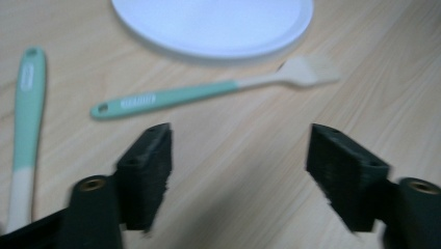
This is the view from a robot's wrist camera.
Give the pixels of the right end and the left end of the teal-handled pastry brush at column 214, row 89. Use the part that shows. column 339, row 64 and column 90, row 113
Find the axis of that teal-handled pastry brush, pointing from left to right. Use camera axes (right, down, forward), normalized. (0.94, -0.22, 0.24)
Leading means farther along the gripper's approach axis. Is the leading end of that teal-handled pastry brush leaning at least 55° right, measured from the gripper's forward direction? Yes
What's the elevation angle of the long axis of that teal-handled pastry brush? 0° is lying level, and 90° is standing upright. 0°
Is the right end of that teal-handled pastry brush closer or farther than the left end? Farther
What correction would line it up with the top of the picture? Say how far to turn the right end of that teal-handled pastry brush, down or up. Turn it down by 11°
